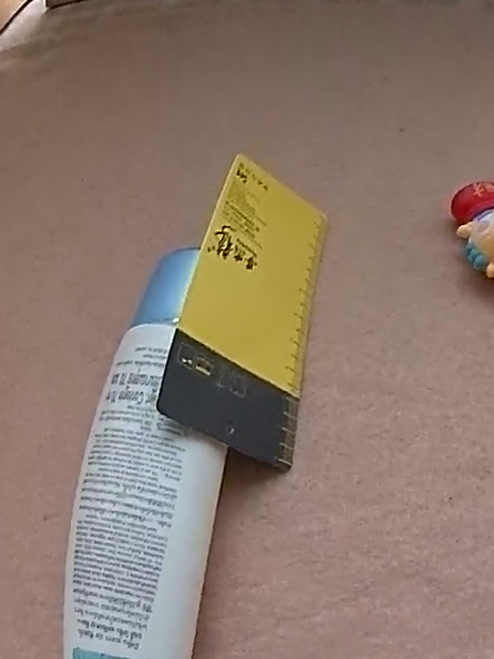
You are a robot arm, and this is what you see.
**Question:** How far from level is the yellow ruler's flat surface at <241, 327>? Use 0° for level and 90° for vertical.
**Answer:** 52 degrees

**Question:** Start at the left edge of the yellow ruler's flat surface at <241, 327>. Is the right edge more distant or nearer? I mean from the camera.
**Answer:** more distant

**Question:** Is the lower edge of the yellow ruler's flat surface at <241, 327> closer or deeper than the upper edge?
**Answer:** closer

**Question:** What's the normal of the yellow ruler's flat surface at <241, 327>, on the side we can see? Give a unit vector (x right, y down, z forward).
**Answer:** x=0.60, y=-0.31, z=-0.73

